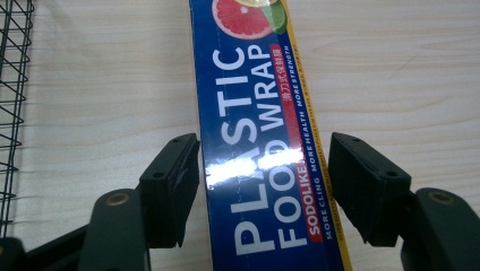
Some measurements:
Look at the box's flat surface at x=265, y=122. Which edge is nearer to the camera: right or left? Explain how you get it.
Normal (right, down, forward): (0.10, -0.34, -0.94)
Result: The left edge.
